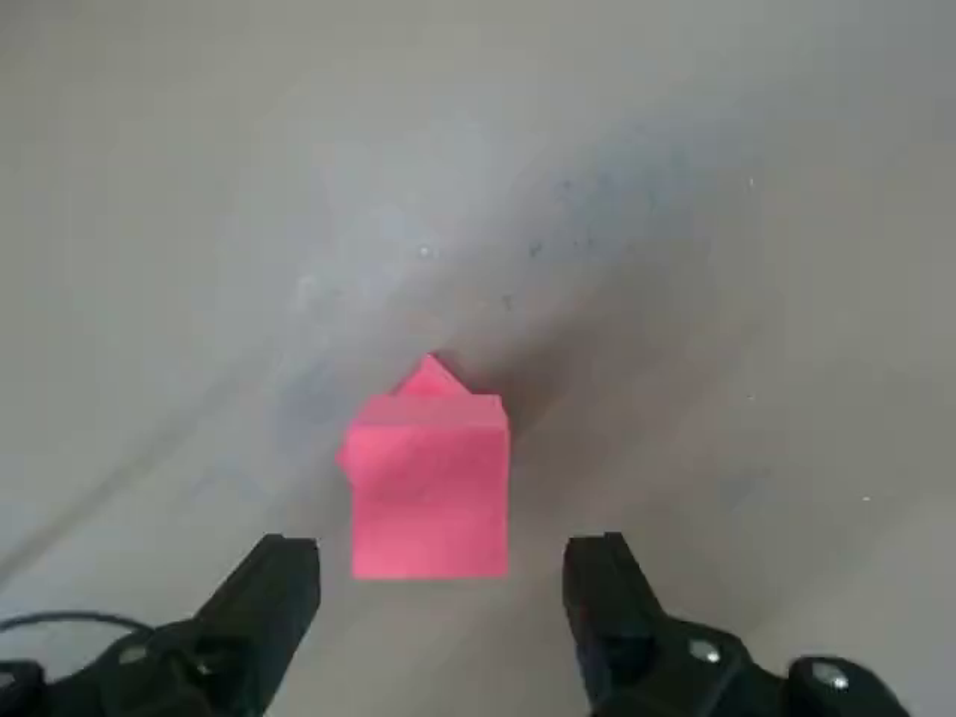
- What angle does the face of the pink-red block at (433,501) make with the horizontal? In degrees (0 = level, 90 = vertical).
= 1°
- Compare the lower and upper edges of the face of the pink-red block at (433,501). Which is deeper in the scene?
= Lower
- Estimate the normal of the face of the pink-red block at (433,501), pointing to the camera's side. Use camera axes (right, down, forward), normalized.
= (0.03, 0.12, -0.99)
